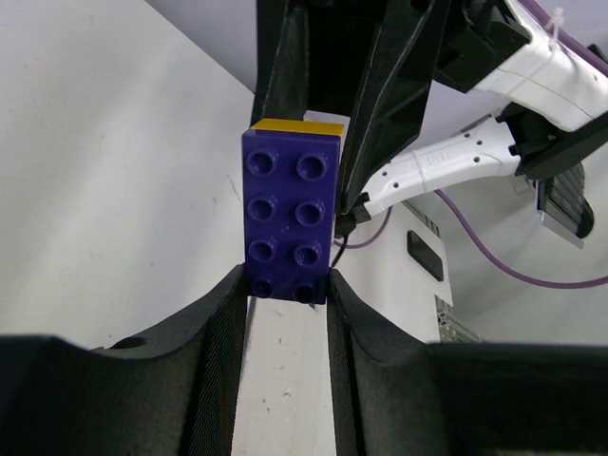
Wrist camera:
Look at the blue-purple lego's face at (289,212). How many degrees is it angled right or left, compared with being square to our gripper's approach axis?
left by 5 deg
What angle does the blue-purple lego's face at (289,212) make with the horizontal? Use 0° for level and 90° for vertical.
70 deg
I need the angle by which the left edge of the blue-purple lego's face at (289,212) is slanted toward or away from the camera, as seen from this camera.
away from the camera by 8 deg
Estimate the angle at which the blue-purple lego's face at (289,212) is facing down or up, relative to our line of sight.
down by 21 deg
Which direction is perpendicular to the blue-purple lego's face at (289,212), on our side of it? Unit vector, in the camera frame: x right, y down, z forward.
[-0.09, 0.40, -0.91]
